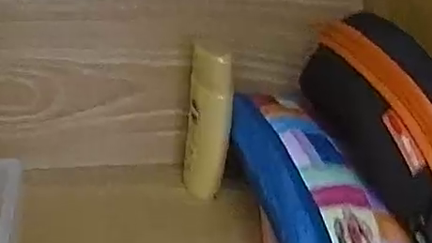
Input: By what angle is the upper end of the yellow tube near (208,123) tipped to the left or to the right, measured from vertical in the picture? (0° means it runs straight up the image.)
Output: right by 5°
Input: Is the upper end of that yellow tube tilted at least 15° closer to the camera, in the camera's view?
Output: yes
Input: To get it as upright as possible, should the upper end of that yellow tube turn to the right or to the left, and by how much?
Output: 0°
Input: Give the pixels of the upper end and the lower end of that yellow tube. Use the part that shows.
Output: (213,46) and (199,200)
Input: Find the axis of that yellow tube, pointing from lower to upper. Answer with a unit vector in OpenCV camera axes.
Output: x=0.12, y=-0.90, z=-0.42
